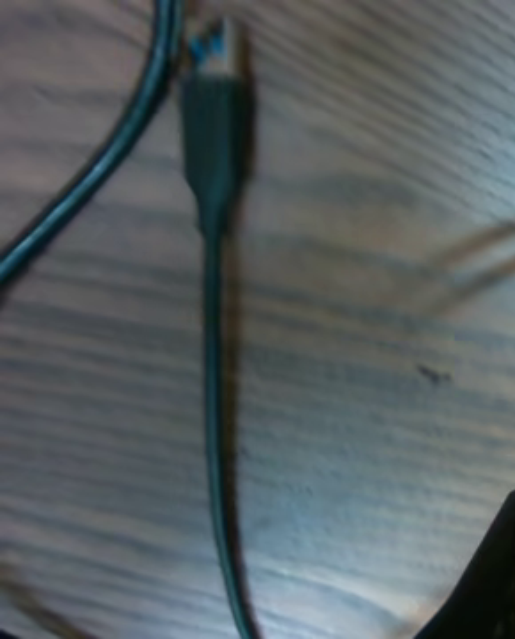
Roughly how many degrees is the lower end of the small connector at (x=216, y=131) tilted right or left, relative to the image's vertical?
1° left.
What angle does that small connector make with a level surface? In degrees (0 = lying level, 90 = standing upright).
0°.
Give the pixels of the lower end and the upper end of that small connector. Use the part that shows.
(x=214, y=237) and (x=217, y=16)
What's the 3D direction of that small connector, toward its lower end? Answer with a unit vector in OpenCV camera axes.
(-0.02, 0.97, 0.25)
